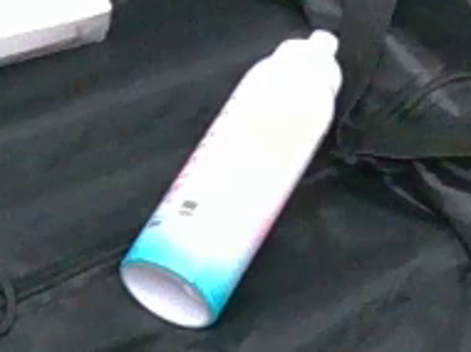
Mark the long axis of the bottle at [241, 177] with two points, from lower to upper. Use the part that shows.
[156, 314] and [331, 33]
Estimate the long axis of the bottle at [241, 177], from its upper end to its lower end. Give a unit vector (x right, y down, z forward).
x=-0.43, y=0.67, z=-0.60
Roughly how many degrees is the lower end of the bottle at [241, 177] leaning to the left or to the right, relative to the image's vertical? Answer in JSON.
{"direction": "left", "degrees": 32}
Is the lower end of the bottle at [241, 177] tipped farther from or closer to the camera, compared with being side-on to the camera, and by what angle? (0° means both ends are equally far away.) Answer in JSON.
{"direction": "closer", "degrees": 38}
